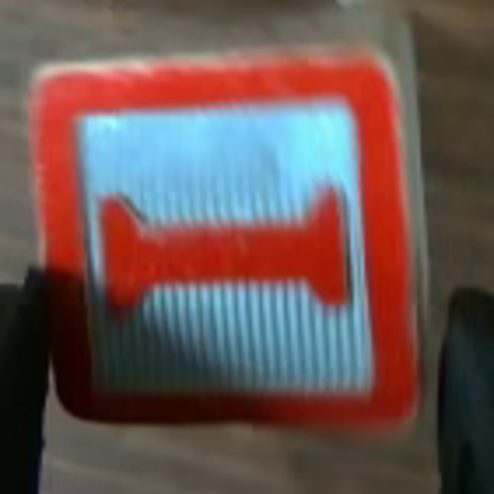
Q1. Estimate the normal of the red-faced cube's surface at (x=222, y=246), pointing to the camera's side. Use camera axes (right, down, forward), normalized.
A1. [-0.15, 0.31, -0.94]

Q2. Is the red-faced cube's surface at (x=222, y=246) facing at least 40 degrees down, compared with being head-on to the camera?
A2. No

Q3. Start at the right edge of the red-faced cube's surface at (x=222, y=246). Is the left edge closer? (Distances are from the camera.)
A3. No

